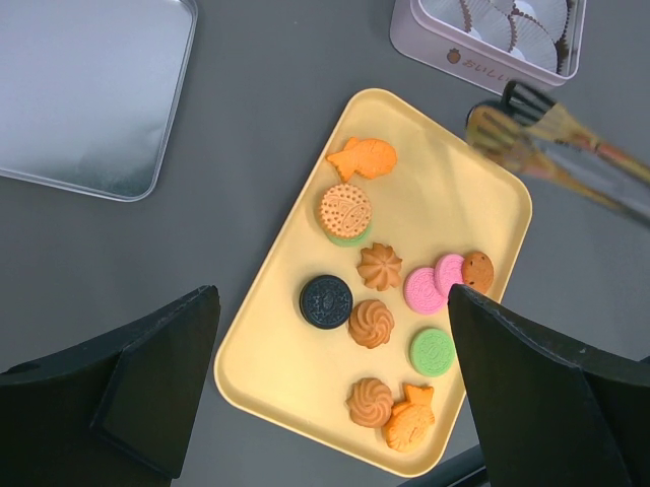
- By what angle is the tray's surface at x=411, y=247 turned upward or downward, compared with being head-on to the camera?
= up by 6 degrees
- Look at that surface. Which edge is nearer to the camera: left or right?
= left
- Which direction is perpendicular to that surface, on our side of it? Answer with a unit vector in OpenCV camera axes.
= x=0.28, y=-0.10, z=-0.96
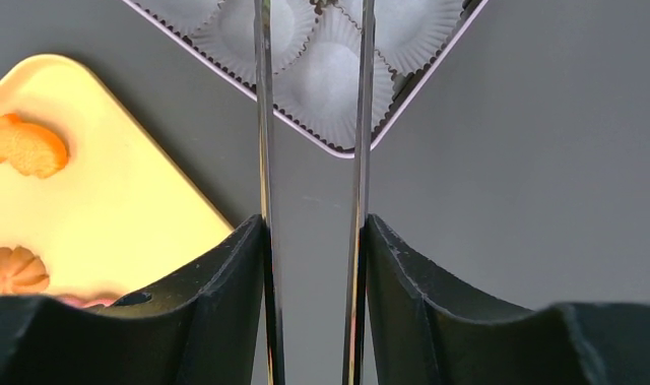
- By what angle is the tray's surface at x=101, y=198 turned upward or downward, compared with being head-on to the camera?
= down by 17 degrees
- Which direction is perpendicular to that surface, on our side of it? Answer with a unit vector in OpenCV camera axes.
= x=0.00, y=0.25, z=-0.97
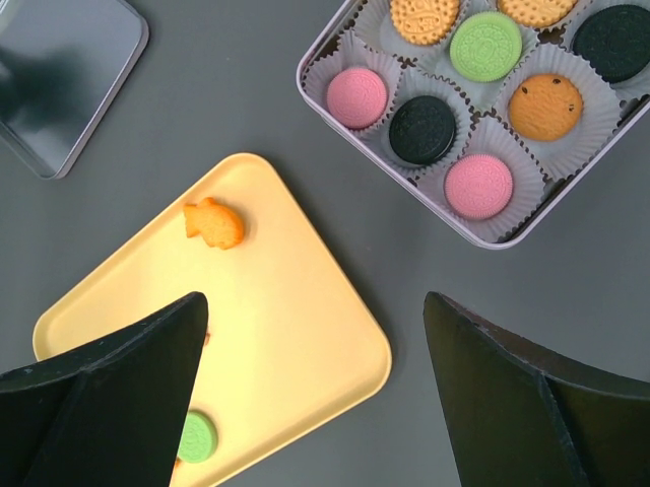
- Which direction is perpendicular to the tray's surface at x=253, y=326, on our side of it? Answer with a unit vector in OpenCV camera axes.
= x=-0.27, y=0.01, z=-0.96
